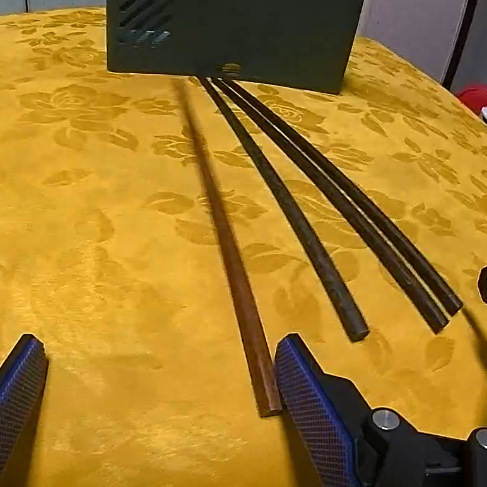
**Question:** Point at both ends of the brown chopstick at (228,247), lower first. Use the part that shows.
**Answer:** (271,415) and (176,80)

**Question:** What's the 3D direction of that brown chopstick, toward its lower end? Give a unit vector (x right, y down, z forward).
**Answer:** (0.23, 0.71, -0.66)

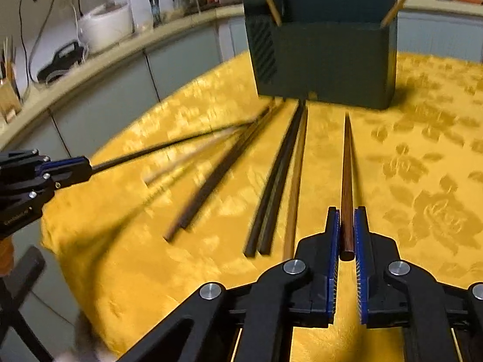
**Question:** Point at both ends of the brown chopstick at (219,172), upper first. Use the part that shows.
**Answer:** (274,104) and (169,243)

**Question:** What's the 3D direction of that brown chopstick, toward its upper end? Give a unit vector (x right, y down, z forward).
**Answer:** (0.45, -0.65, 0.61)

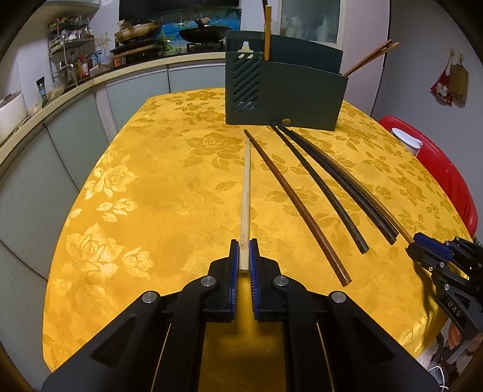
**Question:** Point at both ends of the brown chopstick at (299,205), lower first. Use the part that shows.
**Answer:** (347,284) and (244,130)

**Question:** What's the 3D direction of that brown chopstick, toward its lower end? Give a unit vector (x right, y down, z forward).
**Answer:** (0.32, 0.69, -0.65)

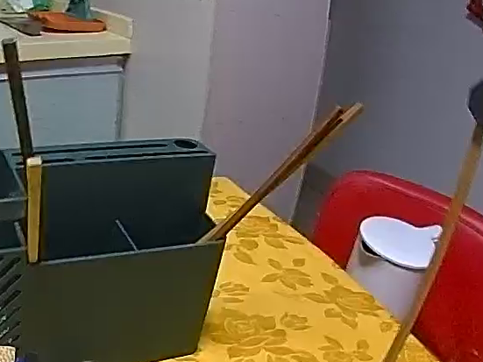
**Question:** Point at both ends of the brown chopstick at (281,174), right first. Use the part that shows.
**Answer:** (357,99) and (200,248)

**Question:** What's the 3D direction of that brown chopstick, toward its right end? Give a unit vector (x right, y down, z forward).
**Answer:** (0.73, -0.67, -0.16)

